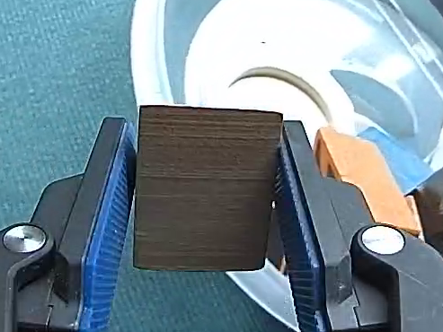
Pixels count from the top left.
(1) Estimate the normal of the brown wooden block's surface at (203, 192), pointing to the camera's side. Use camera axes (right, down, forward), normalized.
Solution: (0.07, 0.38, -0.92)
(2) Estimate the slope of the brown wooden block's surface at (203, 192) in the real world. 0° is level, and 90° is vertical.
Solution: 49 deg
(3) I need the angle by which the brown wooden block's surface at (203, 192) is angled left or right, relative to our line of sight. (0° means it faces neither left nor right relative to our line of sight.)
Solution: 2 deg right
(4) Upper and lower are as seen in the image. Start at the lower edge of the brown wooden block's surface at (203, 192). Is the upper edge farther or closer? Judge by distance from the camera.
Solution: closer
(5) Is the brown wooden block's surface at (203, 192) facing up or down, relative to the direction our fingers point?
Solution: up
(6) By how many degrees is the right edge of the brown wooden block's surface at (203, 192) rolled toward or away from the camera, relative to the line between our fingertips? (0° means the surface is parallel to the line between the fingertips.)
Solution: 1 deg away
